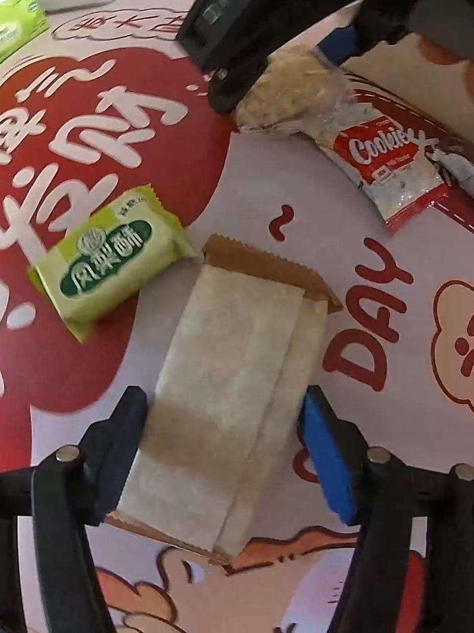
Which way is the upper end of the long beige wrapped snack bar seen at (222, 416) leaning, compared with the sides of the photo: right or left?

Right

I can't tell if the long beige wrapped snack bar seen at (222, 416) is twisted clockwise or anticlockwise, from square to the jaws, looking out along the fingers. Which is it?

Clockwise

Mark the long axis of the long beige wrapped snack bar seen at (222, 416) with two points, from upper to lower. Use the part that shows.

(262, 276) and (178, 552)

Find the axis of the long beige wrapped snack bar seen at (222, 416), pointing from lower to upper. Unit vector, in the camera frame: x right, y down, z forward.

x=0.27, y=-0.94, z=0.21

